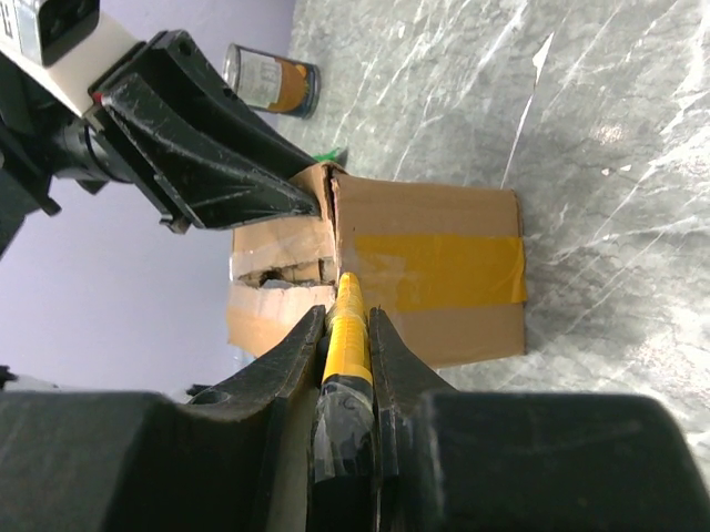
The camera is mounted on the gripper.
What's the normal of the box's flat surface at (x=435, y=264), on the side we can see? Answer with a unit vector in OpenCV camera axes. [0.45, -0.10, -0.89]
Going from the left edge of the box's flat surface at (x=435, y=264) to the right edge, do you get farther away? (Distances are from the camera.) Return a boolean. true
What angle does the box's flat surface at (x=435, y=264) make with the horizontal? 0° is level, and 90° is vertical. 87 degrees
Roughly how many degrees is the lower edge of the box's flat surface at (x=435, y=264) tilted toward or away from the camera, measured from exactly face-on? 8 degrees toward
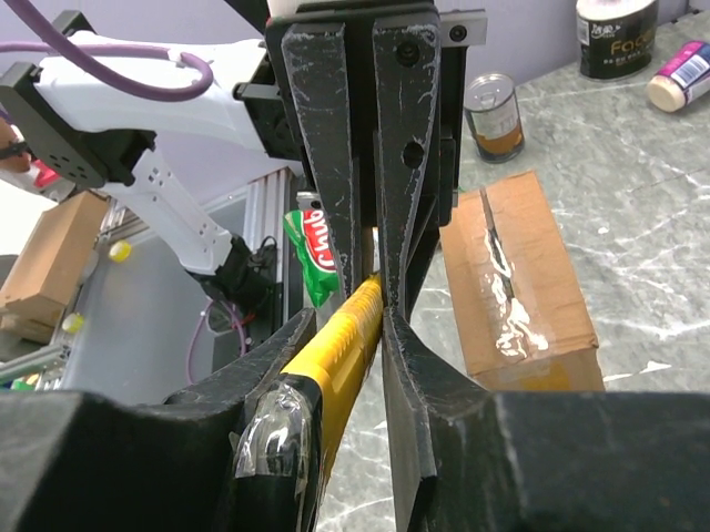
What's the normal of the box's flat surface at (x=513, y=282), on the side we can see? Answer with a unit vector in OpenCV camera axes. [-0.38, -0.51, -0.77]
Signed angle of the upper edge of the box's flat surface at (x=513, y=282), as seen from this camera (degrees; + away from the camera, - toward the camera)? 29
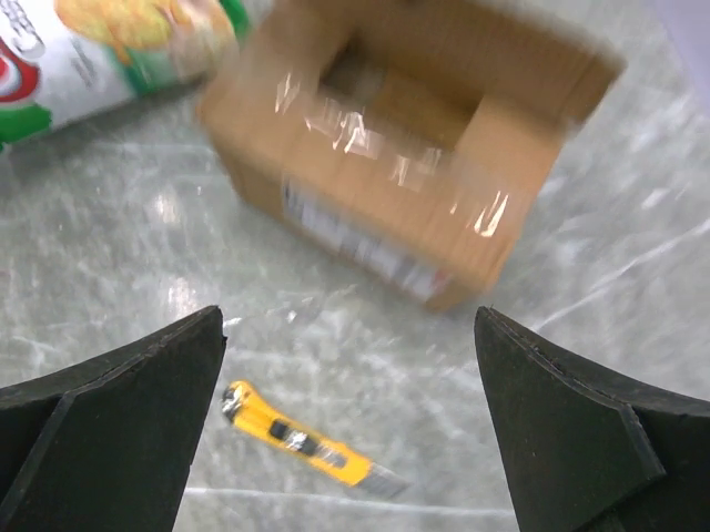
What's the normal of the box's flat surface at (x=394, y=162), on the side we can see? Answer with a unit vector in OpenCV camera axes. [0.07, -0.21, -0.97]
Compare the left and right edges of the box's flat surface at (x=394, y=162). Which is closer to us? left
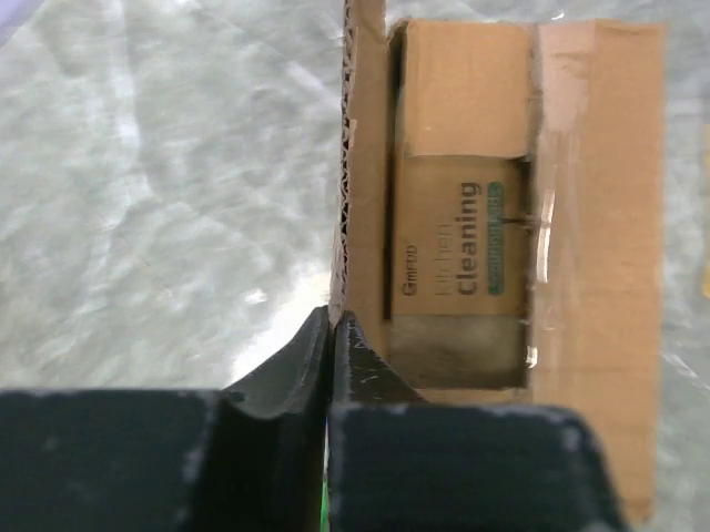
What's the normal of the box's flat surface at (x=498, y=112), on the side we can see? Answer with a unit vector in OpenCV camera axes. [-0.17, 0.06, -0.98]
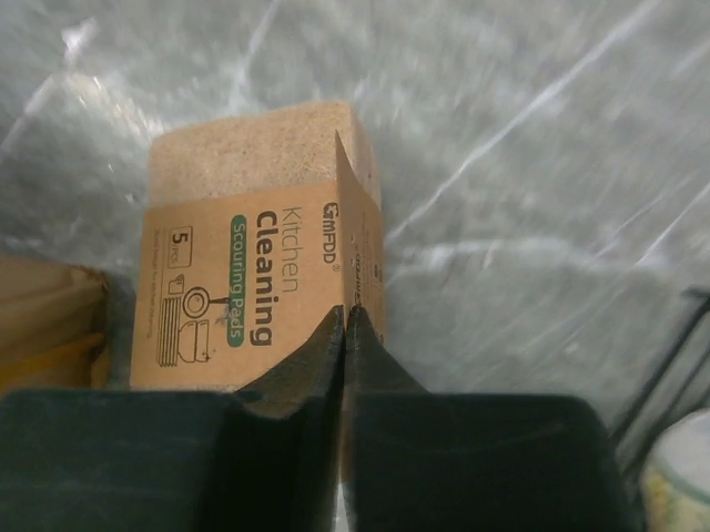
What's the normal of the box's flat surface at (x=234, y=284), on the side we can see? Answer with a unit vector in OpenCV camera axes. [-0.31, -0.16, -0.94]
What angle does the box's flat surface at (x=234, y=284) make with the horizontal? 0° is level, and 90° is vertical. 25 degrees
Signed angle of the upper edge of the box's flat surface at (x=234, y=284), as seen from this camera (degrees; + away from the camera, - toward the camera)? 8
